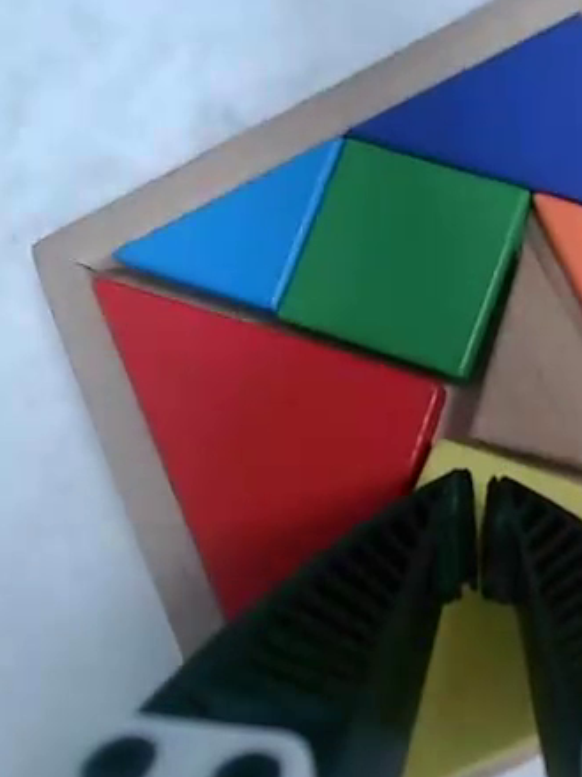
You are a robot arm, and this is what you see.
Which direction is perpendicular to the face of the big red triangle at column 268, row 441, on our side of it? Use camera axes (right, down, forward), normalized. x=-0.37, y=-0.15, z=-0.92
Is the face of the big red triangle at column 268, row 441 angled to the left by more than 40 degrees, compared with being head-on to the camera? no
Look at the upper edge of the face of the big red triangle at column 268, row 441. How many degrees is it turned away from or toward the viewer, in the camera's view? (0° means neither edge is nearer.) 6 degrees away from the viewer
